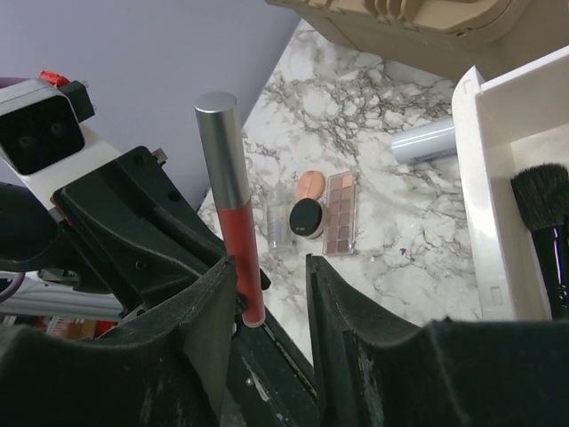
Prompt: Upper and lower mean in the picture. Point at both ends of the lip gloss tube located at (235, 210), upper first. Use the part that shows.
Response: (214, 92) and (257, 326)

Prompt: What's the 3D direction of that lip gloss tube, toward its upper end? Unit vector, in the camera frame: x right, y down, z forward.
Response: (-0.04, -0.72, -0.69)

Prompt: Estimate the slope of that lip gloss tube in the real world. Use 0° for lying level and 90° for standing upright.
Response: 44 deg

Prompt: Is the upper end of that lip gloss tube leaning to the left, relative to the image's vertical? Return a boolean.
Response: true

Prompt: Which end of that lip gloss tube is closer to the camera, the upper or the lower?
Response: the upper end

